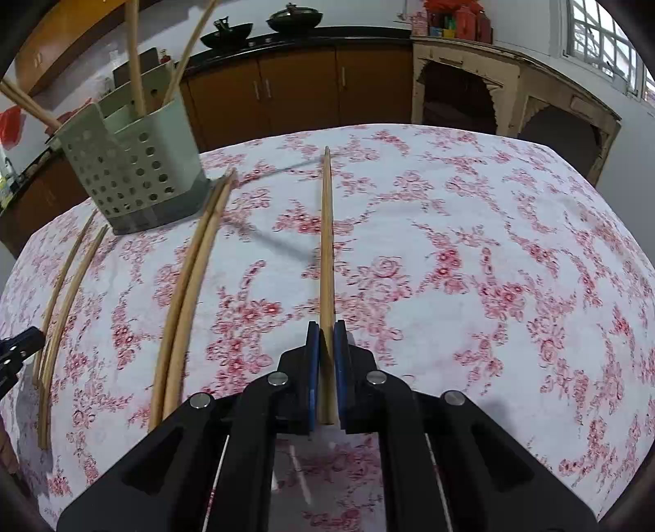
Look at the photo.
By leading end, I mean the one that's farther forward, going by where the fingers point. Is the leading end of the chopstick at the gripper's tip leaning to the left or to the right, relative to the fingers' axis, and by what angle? 0°
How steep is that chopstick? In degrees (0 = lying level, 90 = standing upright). 1°
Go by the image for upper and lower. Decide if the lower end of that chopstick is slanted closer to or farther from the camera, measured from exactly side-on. Closer
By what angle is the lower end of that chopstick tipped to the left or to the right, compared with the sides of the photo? 0°
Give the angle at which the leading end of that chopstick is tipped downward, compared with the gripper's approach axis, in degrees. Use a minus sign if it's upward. -35
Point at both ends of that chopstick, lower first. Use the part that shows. (327, 424) and (327, 146)
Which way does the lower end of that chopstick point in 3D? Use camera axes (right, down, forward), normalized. [0.00, 0.76, -0.65]
